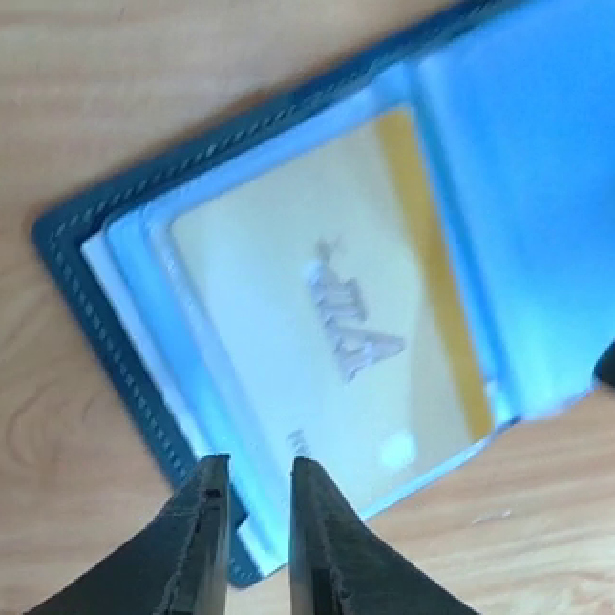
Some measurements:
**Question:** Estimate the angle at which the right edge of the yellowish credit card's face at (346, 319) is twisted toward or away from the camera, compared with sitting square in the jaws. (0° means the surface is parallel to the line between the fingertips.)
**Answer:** 19° away from the camera

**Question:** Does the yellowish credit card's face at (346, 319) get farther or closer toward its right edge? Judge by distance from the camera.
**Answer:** farther

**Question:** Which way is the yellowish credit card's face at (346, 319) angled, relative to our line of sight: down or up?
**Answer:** down

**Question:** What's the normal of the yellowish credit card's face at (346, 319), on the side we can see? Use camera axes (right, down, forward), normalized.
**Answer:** x=0.38, y=0.29, z=-0.88

